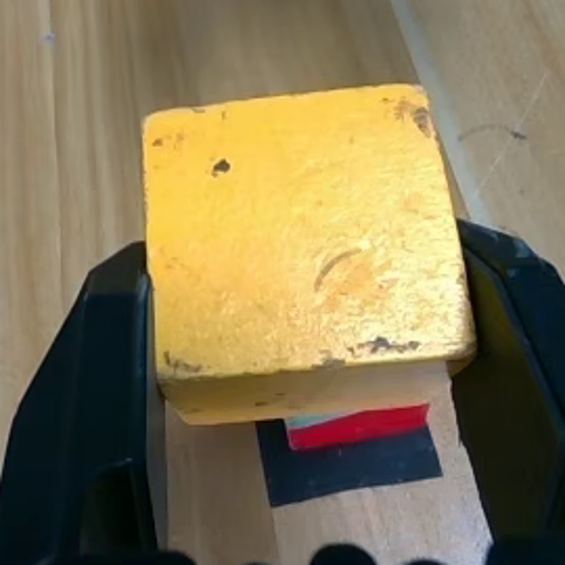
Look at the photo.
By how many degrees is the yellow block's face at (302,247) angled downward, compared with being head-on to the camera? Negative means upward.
-22
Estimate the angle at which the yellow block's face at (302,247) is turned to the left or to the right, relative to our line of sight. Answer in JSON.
{"direction": "right", "degrees": 1}
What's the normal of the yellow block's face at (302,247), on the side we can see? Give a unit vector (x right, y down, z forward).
(-0.01, -0.34, -0.94)
